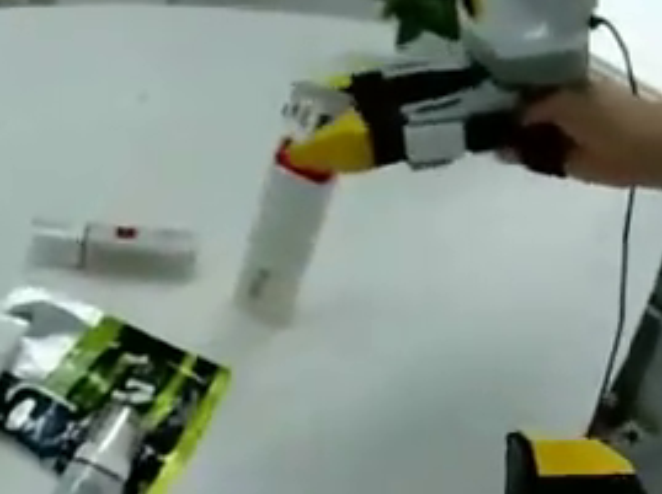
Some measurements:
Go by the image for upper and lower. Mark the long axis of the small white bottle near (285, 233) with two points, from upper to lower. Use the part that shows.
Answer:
(310, 148) and (258, 318)
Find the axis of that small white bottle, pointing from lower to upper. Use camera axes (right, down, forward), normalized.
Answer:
x=0.30, y=-0.81, z=-0.51
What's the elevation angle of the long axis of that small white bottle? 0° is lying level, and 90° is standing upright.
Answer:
88 deg
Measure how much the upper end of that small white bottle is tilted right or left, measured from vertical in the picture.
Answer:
17 deg right
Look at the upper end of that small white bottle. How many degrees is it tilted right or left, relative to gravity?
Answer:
0 deg
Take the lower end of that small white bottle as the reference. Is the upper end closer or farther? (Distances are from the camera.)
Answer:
closer
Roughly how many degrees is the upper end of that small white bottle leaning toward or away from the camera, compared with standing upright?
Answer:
2 deg away from the camera
